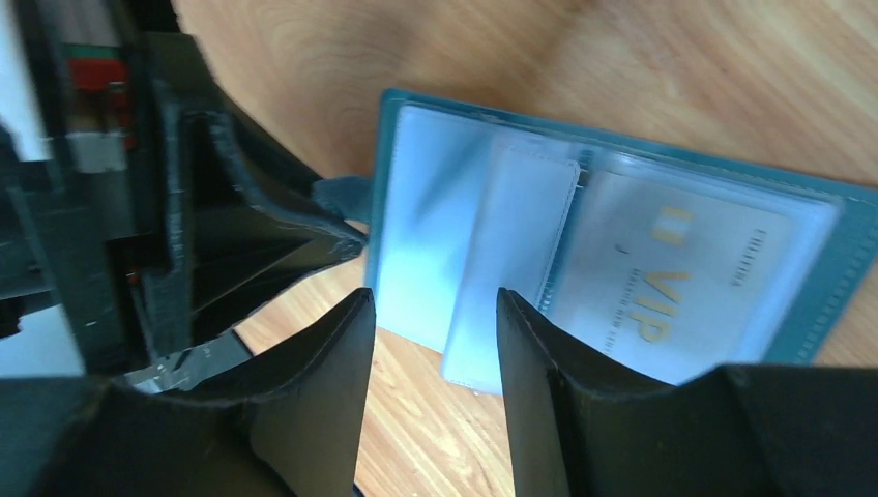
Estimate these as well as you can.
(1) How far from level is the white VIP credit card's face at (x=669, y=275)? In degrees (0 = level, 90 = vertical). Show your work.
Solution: Normal (right, down, forward): [-0.38, 0.26, -0.89]
Up: [-0.48, 0.27, -0.83]
Result: 7°
